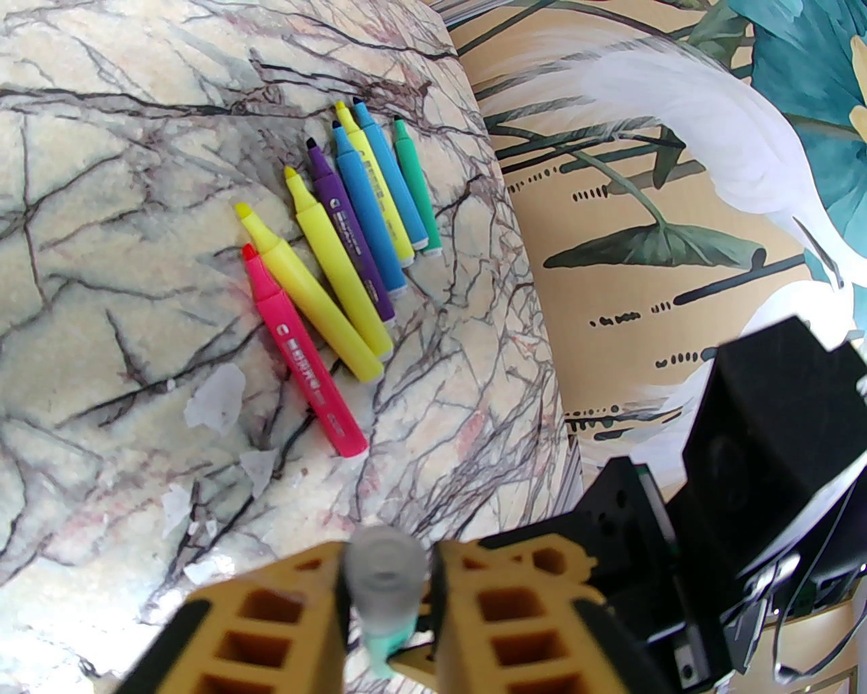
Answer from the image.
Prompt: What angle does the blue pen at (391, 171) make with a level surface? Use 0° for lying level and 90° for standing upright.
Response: 2 degrees.

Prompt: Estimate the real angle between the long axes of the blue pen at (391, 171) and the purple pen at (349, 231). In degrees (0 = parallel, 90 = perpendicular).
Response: 3 degrees.

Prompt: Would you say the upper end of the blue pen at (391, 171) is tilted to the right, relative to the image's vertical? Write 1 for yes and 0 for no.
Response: 0

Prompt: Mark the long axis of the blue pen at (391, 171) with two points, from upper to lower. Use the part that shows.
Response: (356, 98) and (424, 247)

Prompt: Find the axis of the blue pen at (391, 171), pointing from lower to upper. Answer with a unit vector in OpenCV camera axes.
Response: x=-0.38, y=-0.86, z=-0.33

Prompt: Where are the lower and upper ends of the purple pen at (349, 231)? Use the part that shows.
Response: (391, 325) and (308, 139)

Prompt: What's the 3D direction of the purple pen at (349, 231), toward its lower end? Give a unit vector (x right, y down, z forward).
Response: x=0.37, y=0.88, z=0.29

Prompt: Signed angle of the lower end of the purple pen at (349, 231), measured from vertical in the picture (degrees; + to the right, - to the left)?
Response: 24

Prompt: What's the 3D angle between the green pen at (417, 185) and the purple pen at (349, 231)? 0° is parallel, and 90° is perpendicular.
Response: 15 degrees.

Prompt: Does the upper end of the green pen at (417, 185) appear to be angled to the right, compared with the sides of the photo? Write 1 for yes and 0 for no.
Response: 0

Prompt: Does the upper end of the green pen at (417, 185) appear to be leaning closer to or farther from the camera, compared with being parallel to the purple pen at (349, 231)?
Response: Farther from the camera.

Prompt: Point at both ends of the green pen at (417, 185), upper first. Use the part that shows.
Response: (394, 117) and (439, 254)

